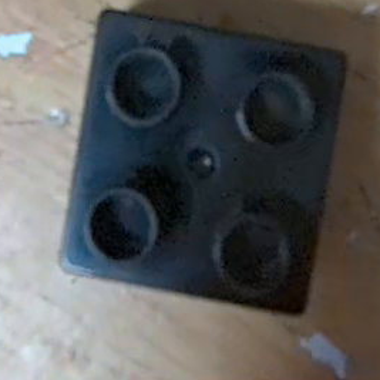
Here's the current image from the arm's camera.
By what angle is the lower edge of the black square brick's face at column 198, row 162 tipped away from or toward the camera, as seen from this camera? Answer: 7° away
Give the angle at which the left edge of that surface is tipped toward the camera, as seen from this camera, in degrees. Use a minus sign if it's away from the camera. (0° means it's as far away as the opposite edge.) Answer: -1
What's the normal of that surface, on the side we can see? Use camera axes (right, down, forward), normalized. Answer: (-0.03, 0.14, -0.99)
